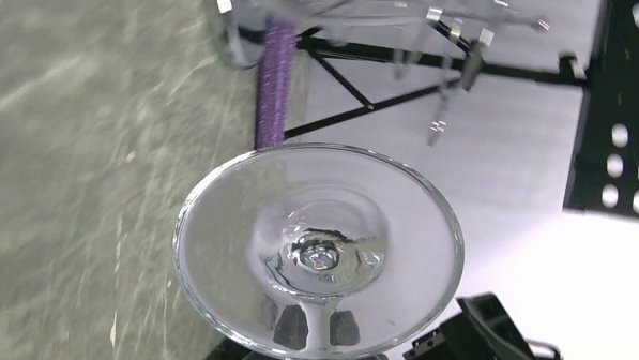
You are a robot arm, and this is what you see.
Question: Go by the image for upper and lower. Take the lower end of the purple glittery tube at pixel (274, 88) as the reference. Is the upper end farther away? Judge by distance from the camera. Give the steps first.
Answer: Ends: upper (282, 21); lower (266, 149)
Axis, lower to upper (right, down, forward): [0.18, -0.92, -0.35]
Result: No.

